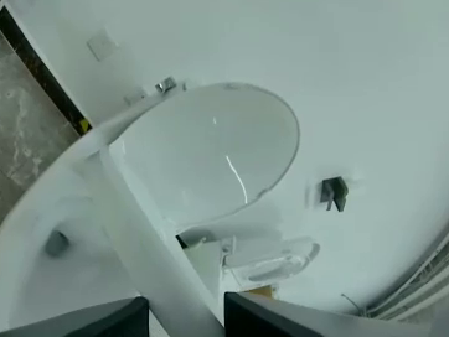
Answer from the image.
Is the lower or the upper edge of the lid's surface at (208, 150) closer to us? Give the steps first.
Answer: Normal (right, down, forward): [0.23, 0.43, -0.87]
Result: upper
